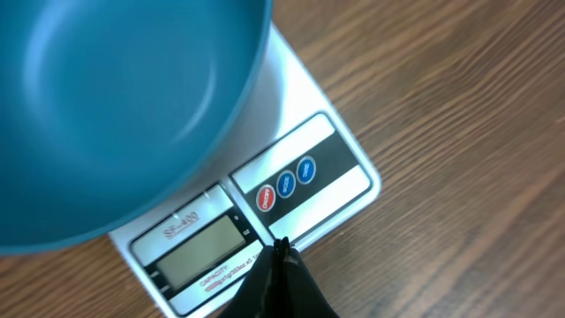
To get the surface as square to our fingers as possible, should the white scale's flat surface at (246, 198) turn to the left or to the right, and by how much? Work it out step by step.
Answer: Normal (right, down, forward): x=0.00, y=-0.01, z=-1.00
Fingers: x=0.01, y=-0.44, z=0.90
Result: 0°
